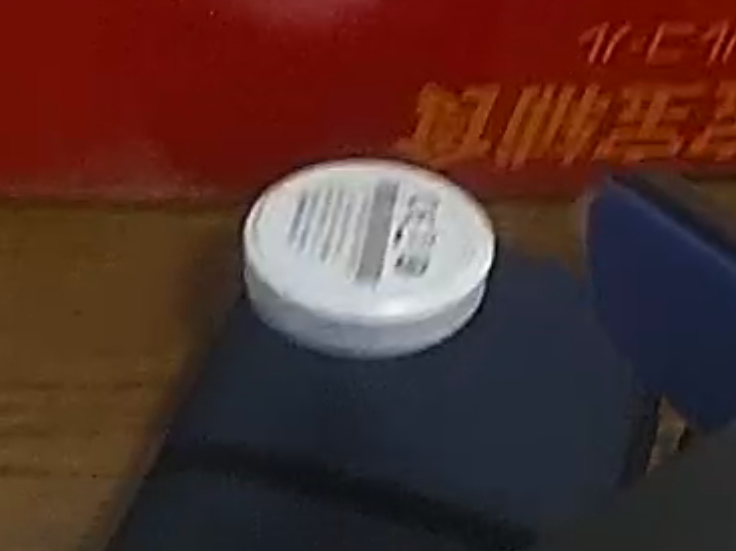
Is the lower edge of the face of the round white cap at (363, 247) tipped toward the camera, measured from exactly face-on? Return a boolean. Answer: true
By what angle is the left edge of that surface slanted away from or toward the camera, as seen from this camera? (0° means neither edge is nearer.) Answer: 5 deg toward
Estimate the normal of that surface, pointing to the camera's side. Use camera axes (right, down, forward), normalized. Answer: [0.06, -0.72, -0.70]
